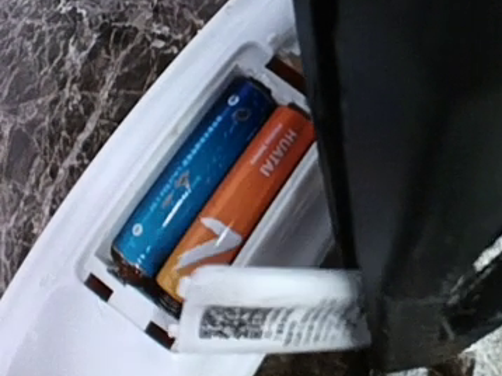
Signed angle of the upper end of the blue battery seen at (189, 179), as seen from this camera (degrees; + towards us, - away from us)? -6
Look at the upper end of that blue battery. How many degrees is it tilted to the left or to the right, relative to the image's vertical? To the right by 35°.
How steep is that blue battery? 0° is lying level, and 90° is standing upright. 0°.
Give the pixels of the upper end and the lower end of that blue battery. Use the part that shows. (259, 84) and (123, 278)
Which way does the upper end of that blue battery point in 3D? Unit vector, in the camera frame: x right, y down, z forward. x=0.56, y=-0.81, z=0.16
